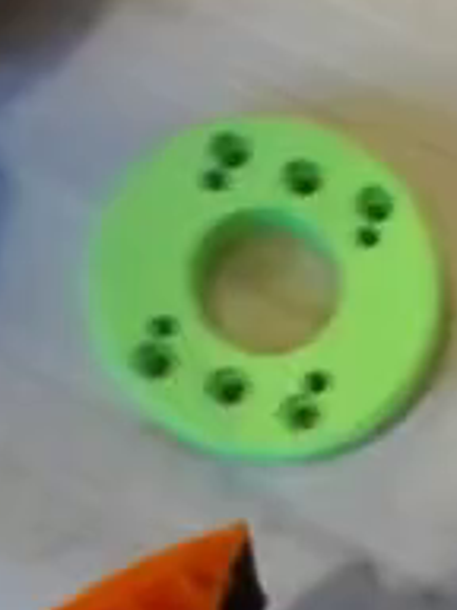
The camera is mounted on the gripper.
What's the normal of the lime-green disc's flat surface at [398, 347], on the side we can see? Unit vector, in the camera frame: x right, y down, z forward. (-0.17, -0.29, -0.94)
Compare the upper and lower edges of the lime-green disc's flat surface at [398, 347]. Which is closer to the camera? lower
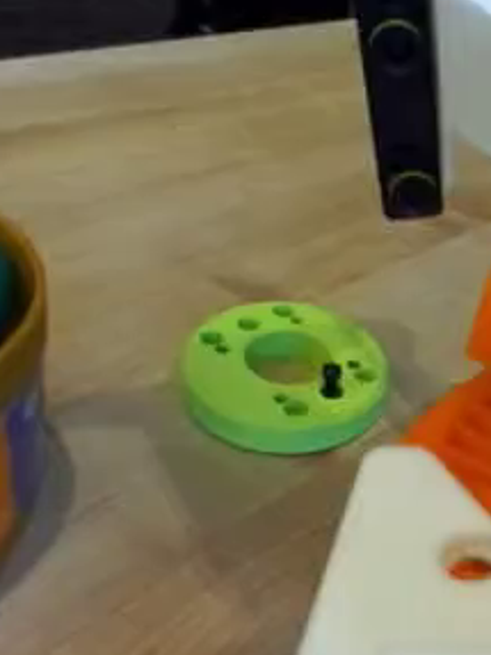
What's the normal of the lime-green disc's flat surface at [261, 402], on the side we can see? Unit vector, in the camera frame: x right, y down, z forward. (0.03, -0.78, -0.62)
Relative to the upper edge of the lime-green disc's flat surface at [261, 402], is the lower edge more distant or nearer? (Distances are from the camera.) nearer
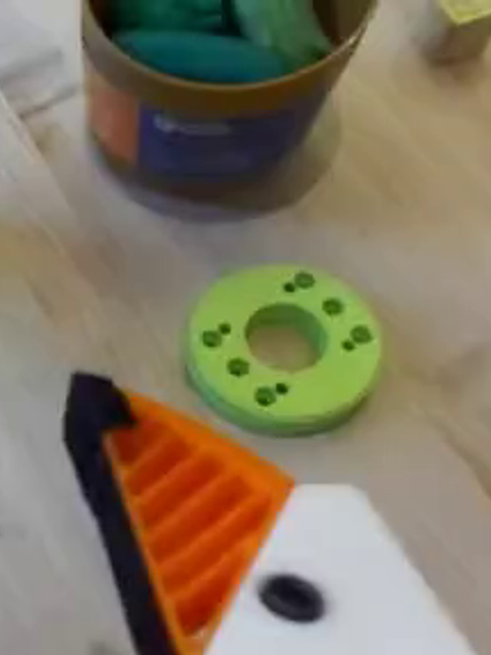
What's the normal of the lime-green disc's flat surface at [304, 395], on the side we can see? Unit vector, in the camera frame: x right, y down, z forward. (0.20, -0.52, -0.83)
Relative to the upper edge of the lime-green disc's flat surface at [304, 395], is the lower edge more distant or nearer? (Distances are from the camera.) nearer
